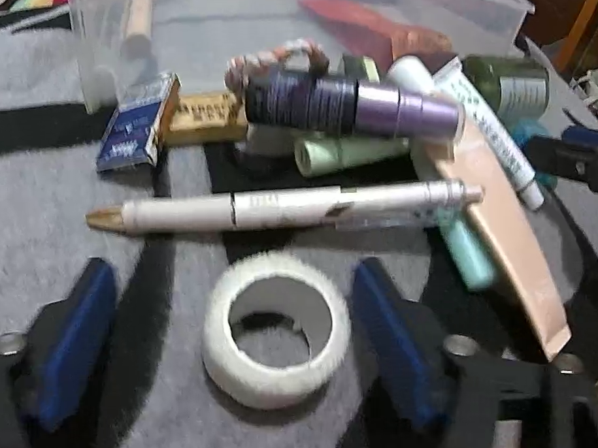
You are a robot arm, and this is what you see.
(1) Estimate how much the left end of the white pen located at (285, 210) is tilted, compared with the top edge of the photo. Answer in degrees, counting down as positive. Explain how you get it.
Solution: Ends: left (85, 217); right (483, 194)
Result: 3
